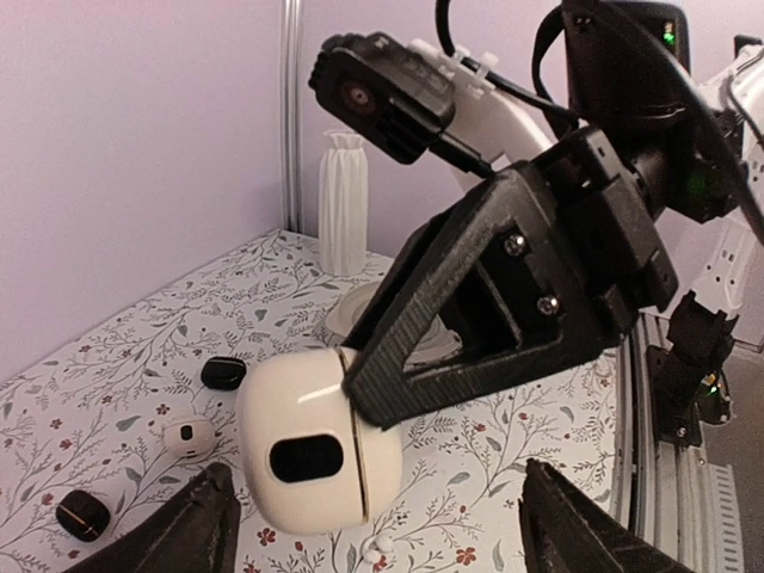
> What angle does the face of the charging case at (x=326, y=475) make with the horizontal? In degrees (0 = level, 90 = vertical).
56°
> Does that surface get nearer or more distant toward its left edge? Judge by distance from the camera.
nearer
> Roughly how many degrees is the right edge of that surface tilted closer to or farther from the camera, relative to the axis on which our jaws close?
farther from the camera by 15°
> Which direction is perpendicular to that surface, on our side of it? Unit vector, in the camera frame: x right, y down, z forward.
x=0.27, y=-0.08, z=-0.96
